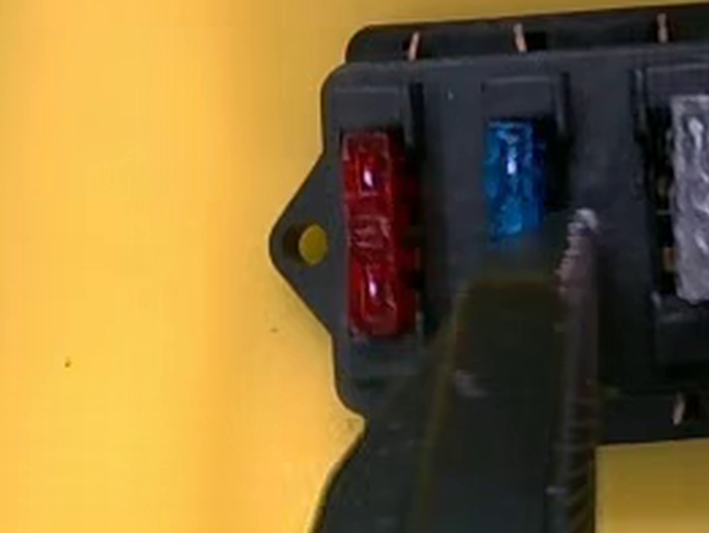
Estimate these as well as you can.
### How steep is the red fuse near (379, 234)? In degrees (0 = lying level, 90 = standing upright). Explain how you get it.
Ends: upper (373, 131); lower (386, 338)
Axis, lower to upper (right, down, forward): [-0.07, -0.99, 0.10]
Up: [-0.17, -0.18, -0.97]
Result: 6°.

